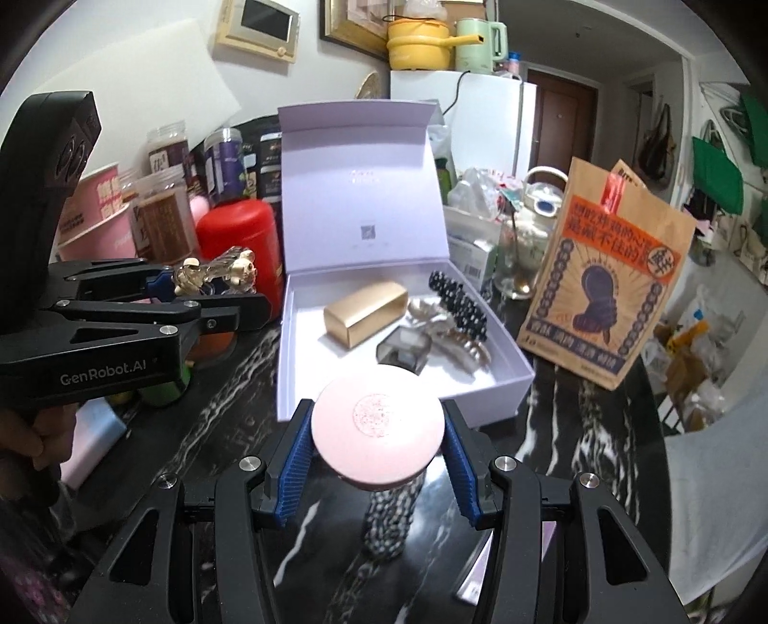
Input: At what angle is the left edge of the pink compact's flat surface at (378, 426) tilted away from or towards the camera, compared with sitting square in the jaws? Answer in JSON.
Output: {"direction": "away", "degrees": 2}
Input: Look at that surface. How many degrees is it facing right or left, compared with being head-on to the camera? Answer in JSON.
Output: {"direction": "left", "degrees": 1}
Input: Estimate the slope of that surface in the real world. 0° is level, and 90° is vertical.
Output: 11 degrees
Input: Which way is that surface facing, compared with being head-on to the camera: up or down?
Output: up
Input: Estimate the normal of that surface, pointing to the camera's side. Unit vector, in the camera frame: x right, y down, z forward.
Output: [-0.01, -0.68, -0.73]
